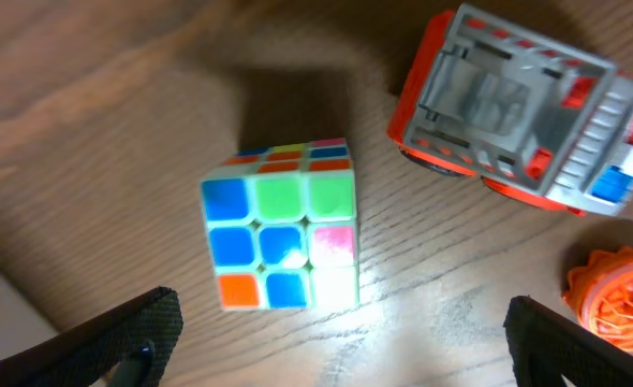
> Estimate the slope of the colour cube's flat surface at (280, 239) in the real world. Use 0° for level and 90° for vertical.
1°
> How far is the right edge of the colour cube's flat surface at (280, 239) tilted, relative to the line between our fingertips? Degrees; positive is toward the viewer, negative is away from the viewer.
0
